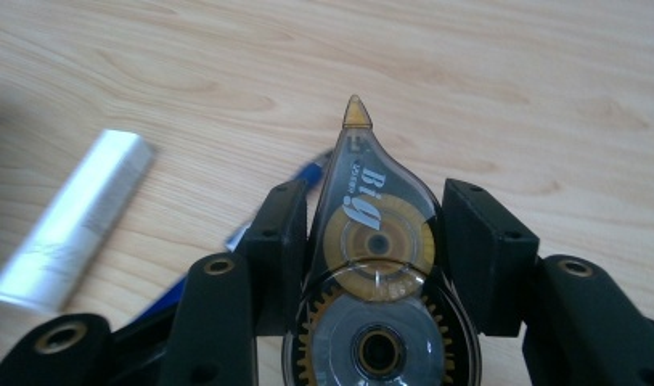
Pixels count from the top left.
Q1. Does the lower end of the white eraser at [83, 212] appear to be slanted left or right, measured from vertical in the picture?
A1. Left

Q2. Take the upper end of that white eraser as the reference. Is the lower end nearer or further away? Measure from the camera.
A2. Nearer

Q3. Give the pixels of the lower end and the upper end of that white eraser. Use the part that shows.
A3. [22, 306] and [133, 133]

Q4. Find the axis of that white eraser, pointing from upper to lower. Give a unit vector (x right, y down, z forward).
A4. x=-0.16, y=0.82, z=-0.54

